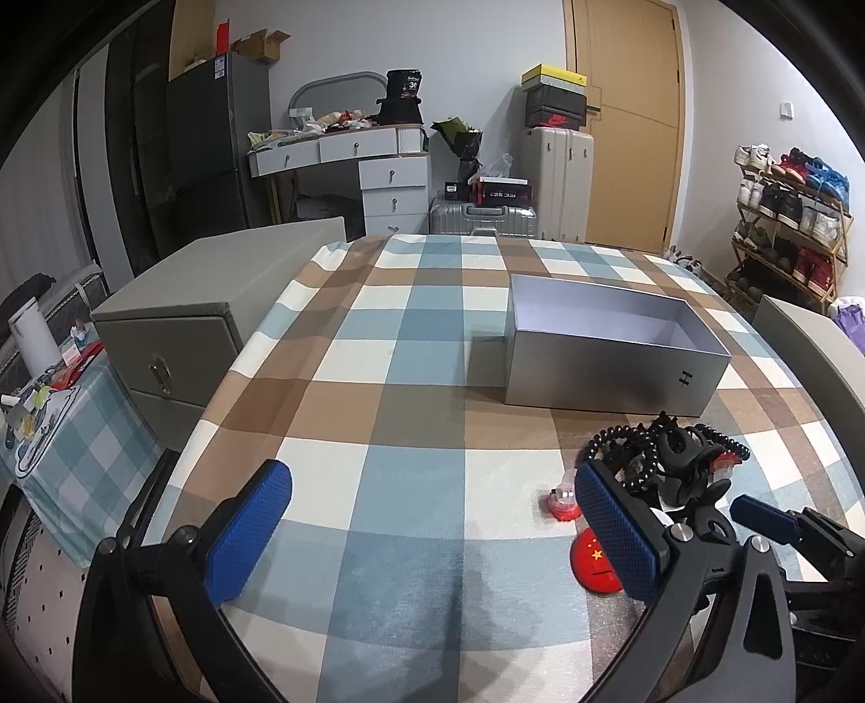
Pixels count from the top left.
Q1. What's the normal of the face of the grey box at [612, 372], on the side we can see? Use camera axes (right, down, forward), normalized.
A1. (-0.16, 0.56, -0.81)

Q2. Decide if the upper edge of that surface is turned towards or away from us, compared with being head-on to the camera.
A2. Towards.

